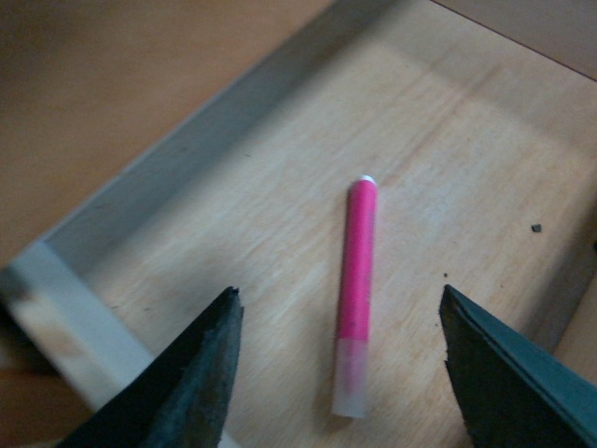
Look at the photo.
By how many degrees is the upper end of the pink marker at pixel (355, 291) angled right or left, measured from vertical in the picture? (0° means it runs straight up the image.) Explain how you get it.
Ends: upper (364, 175); lower (345, 416)
Result: right by 4°
